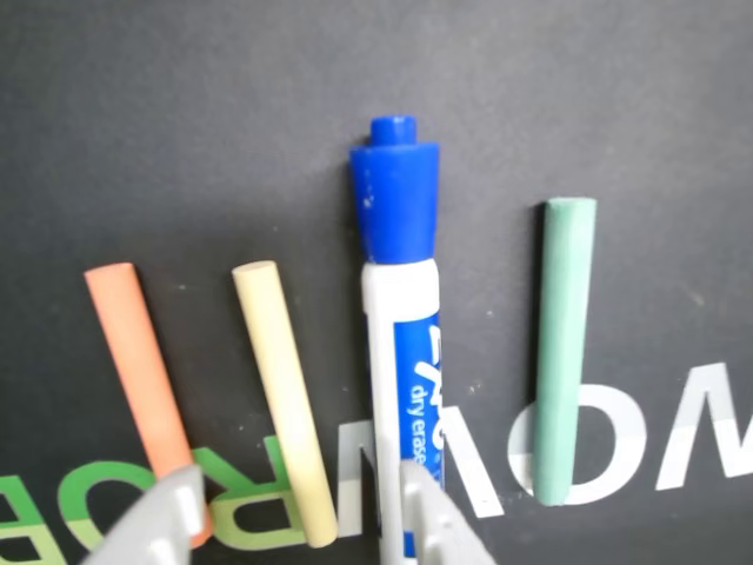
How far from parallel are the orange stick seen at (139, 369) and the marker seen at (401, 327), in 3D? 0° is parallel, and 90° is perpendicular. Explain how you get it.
Ends: upper (107, 266); lower (172, 473)
Axis, lower to upper (right, down, forward): x=-0.11, y=-0.96, z=-0.27
Other ends: upper (400, 115); lower (402, 564)
Other axis, lower to upper: x=-0.02, y=-0.96, z=-0.28
Result: 5 degrees.
